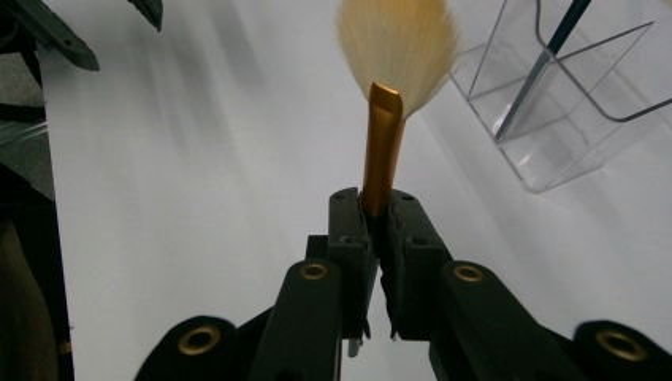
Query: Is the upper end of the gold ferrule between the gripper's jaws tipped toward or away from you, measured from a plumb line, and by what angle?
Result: away by 39 degrees
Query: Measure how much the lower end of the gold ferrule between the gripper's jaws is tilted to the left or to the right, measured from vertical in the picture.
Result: left by 5 degrees
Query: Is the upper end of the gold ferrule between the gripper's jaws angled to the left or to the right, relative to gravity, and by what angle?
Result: right by 5 degrees
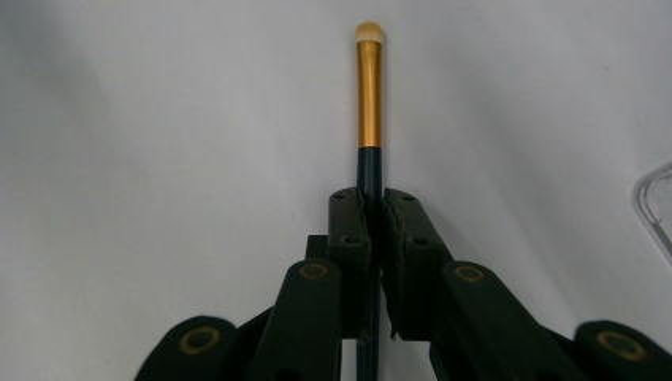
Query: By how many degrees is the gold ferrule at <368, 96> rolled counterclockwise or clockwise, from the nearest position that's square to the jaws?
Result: 0 degrees
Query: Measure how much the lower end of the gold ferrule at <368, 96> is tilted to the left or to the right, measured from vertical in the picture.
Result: 0 degrees
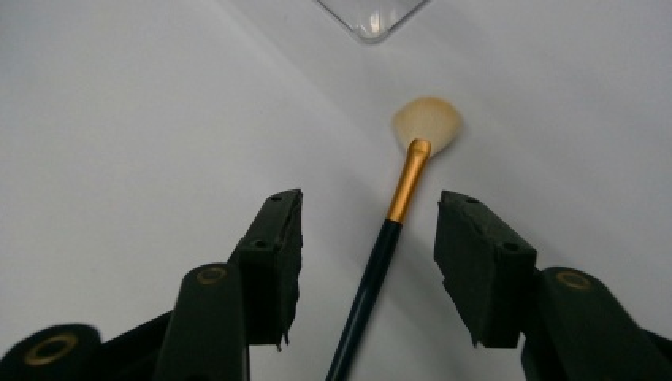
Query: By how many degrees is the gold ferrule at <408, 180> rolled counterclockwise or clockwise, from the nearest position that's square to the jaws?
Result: CW by 23 degrees
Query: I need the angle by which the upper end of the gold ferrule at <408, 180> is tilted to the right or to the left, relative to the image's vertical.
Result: right by 20 degrees
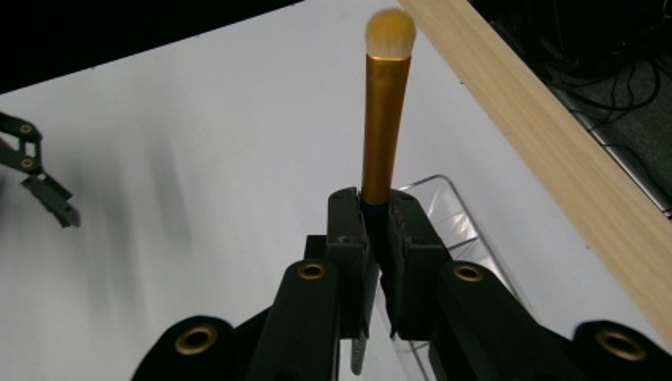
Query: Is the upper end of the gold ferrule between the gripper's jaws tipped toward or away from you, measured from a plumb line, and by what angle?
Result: away by 24 degrees
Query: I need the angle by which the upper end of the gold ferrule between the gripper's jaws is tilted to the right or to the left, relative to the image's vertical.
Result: right by 6 degrees
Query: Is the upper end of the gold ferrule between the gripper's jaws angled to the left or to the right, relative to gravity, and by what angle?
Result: left by 2 degrees
